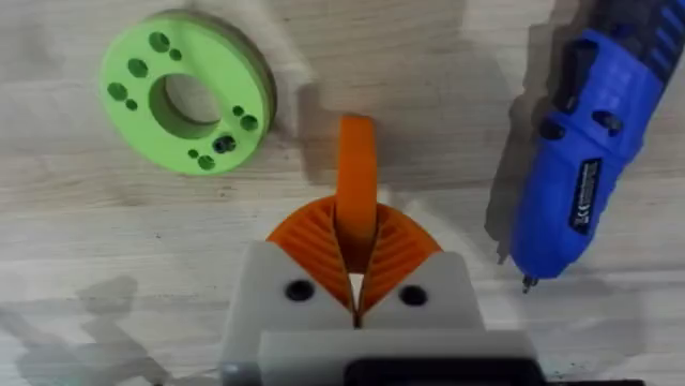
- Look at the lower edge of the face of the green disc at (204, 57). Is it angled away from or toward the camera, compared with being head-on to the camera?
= away from the camera
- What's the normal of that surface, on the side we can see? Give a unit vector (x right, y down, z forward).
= (-0.01, 0.57, -0.82)
